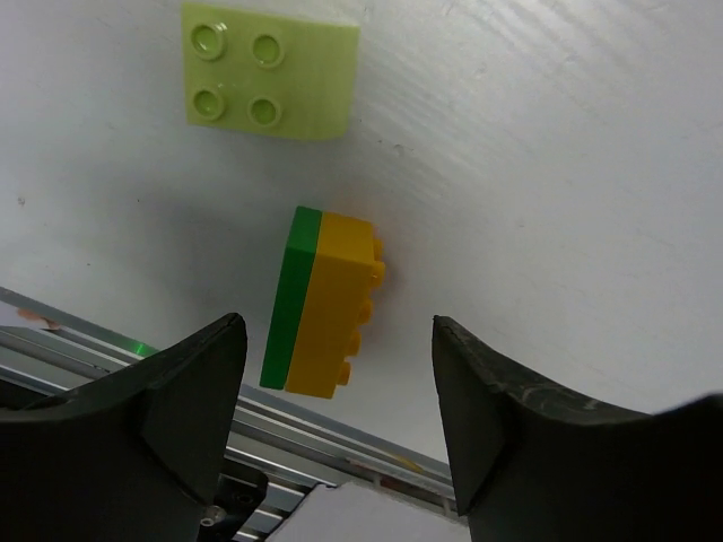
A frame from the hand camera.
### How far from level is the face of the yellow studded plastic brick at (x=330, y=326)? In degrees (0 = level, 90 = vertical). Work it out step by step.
Normal (right, down, forward): [0.01, 0.53, -0.85]
Up: [0.00, 0.53, -0.85]
Result: 1 deg

